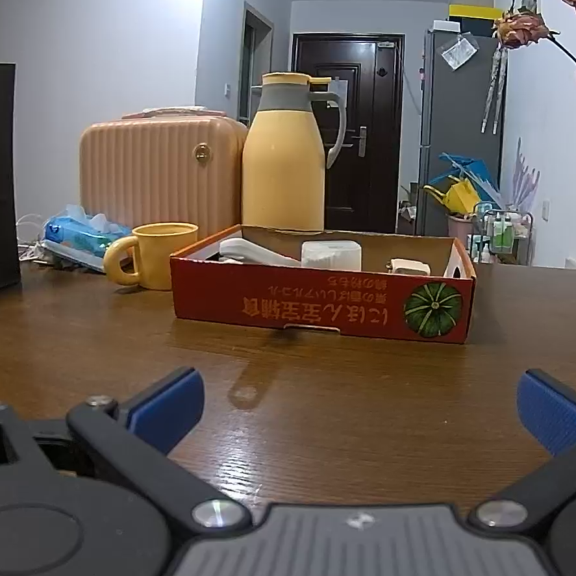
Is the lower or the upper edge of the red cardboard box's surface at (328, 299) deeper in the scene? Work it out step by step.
Normal (right, down, forward): [-0.25, 0.33, -0.91]
Result: the lower edge
